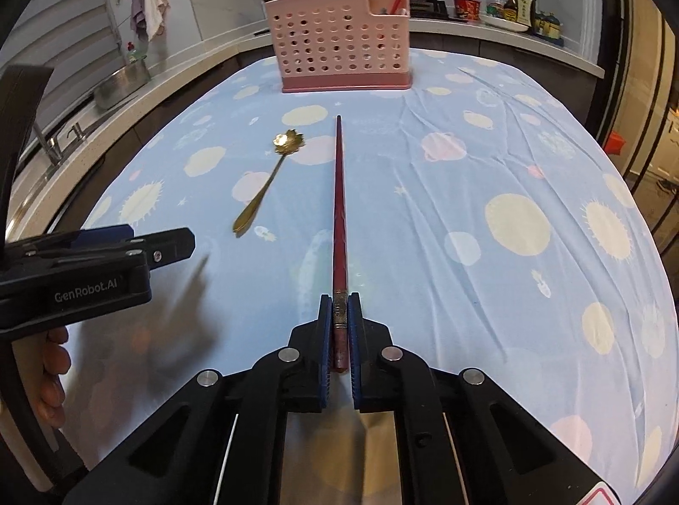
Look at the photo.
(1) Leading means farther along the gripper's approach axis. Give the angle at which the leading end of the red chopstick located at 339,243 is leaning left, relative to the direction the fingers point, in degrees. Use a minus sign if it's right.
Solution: 1
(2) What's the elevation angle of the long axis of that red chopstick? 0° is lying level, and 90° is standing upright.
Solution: 2°
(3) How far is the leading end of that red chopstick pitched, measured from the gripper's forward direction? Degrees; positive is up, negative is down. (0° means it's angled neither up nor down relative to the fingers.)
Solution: 36
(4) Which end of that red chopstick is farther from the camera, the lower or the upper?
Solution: upper
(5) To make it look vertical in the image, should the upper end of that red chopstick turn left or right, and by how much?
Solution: turn it right by 1°
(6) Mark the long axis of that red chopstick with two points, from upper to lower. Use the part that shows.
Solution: 338,115 and 341,371
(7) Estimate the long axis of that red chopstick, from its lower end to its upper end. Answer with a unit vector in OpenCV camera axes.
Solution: (-0.01, -0.80, 0.60)
